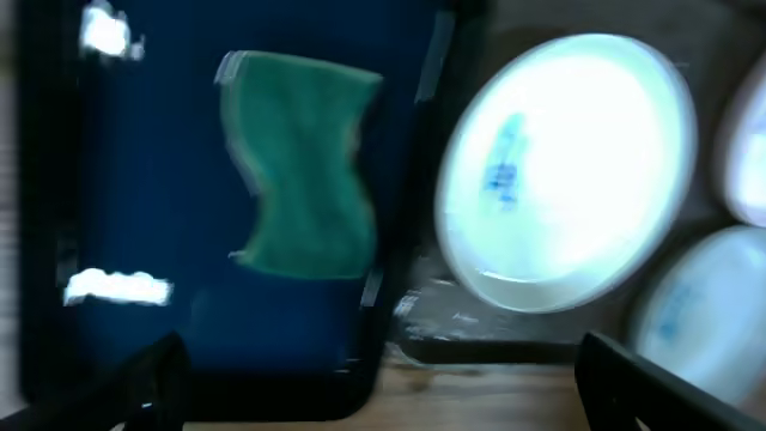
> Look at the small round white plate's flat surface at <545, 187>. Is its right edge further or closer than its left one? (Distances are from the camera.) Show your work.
Normal (right, down, forward): [0.24, 0.35, -0.91]
Result: further
